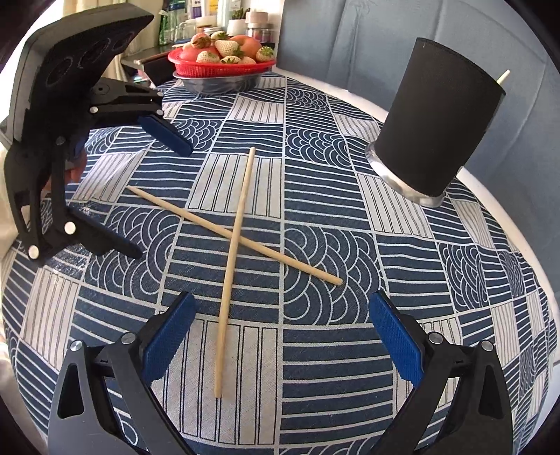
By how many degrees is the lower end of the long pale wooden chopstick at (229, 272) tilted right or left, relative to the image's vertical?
9° left
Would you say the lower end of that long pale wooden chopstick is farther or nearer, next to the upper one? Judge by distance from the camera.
nearer
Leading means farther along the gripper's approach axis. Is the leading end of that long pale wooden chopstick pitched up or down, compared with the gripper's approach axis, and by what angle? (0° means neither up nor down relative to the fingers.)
44° up
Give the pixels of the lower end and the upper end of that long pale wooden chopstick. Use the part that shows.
(216, 397) and (254, 147)
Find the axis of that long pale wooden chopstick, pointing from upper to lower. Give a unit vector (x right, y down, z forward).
[-0.05, 0.84, -0.54]
